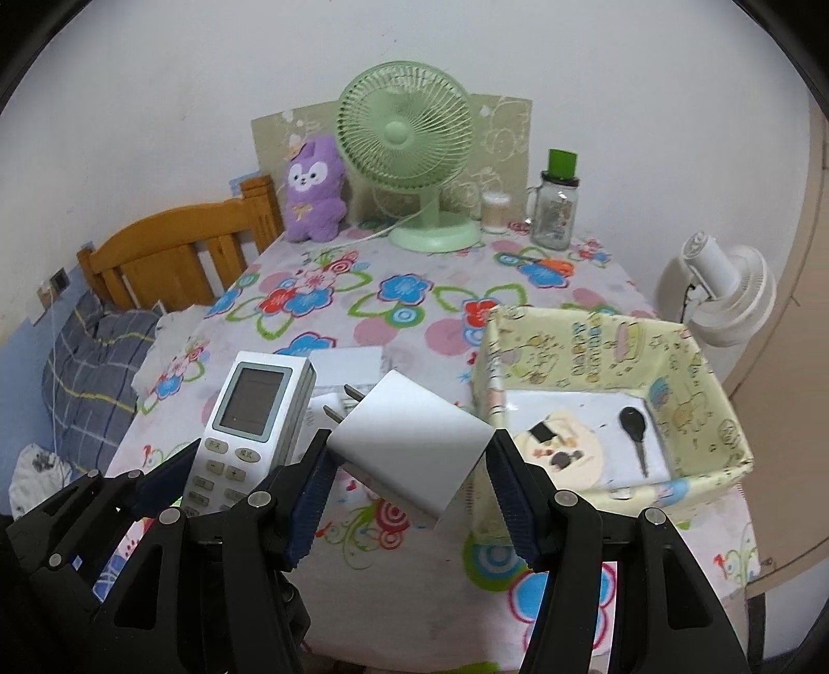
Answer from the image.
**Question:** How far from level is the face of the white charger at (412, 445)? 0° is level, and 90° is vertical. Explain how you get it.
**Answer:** Normal (right, down, forward): (0.00, -0.67, -0.75)
Up: (-0.04, -0.76, -0.65)
Result: 8 deg

